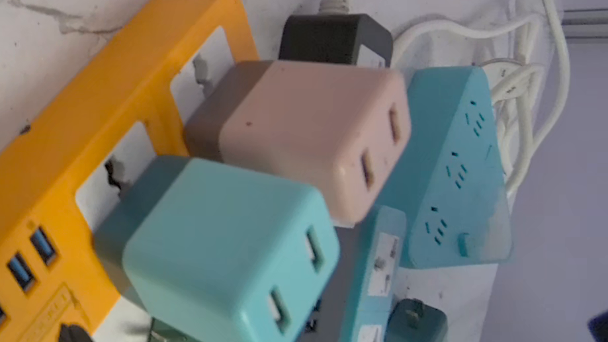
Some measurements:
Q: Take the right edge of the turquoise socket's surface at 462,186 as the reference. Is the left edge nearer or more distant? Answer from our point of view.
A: Nearer
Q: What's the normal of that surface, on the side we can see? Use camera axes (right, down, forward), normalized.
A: x=0.85, y=0.06, z=-0.52
